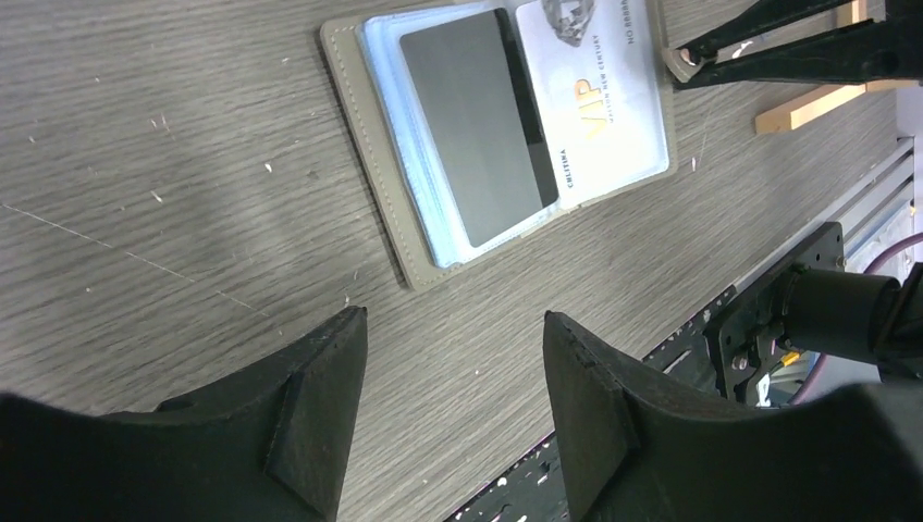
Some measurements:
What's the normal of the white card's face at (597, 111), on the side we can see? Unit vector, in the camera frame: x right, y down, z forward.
x=0.49, y=0.16, z=-0.85
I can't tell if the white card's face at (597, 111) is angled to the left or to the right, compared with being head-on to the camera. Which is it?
To the right.
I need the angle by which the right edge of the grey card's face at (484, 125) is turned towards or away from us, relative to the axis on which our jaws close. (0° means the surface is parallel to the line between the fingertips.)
Away from us by 32°.
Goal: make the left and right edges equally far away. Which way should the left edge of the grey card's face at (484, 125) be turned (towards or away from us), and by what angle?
Turn it away from us by 35°.
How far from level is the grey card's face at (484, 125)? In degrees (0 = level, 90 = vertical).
1°.
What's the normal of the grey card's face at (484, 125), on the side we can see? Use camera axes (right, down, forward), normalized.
x=0.53, y=0.12, z=-0.84
